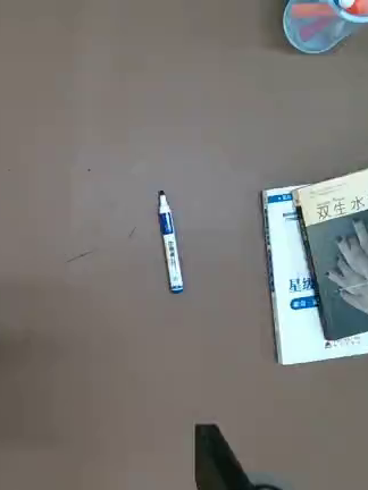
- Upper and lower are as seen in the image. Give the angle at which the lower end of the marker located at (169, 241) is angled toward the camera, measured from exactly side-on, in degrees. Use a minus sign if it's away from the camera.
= -3
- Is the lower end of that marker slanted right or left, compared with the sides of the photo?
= Right.
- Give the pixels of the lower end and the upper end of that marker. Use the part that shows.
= (177, 292) and (161, 191)
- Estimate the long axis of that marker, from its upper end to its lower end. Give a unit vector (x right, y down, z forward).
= (0.16, 0.98, 0.06)
